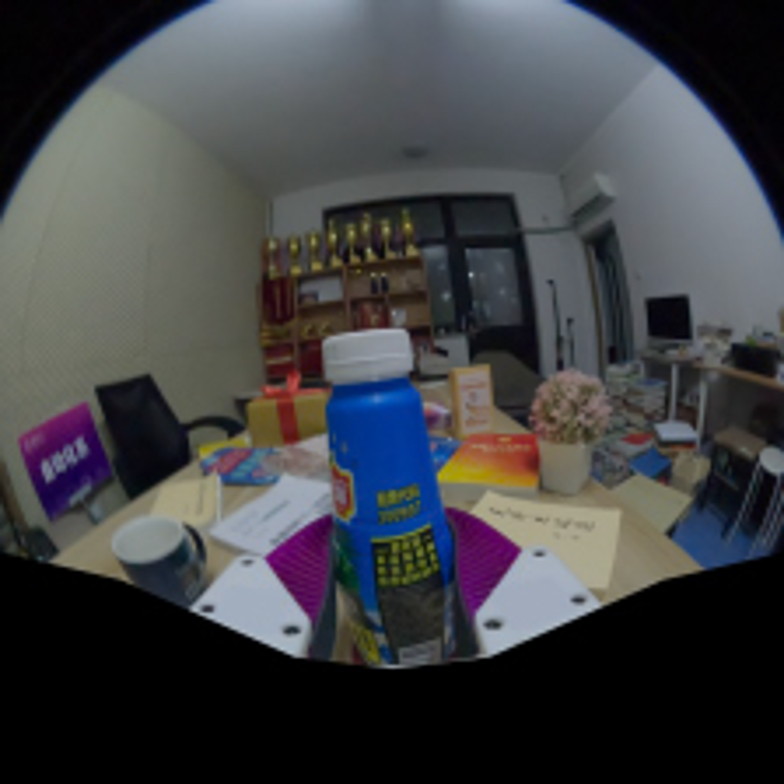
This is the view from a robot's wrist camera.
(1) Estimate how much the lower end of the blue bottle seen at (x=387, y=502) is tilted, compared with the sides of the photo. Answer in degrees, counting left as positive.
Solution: -7
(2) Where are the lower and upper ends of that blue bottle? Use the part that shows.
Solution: (x=409, y=665) and (x=368, y=330)
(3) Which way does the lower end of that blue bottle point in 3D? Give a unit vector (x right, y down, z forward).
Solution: x=0.11, y=0.99, z=-0.07
